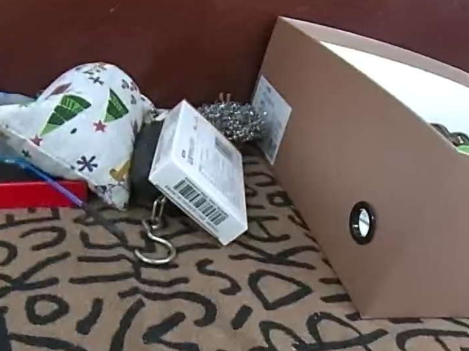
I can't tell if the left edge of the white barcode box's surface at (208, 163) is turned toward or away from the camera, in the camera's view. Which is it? Toward.
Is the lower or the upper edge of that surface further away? Upper.
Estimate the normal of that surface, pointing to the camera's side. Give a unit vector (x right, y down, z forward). x=0.76, y=-0.59, z=-0.28
